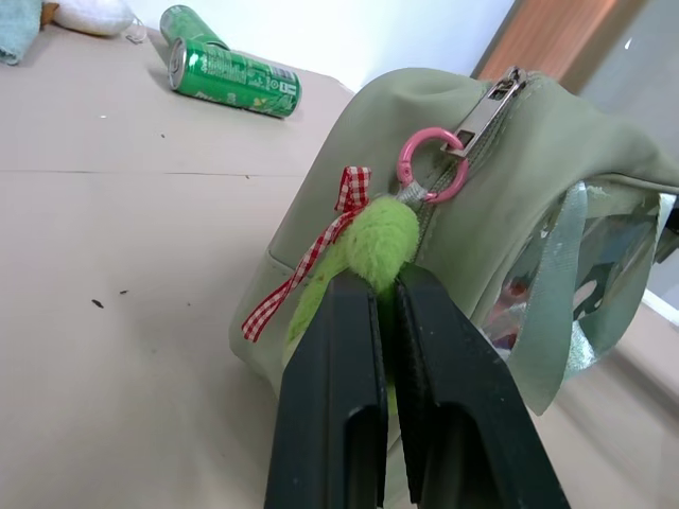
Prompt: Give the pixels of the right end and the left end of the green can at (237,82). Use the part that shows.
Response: (300,98) and (169,64)

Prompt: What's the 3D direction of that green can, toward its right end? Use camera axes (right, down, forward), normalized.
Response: [0.76, -0.02, 0.65]

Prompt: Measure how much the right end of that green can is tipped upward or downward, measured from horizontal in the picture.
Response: downward by 15°

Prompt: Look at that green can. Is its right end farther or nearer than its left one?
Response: farther

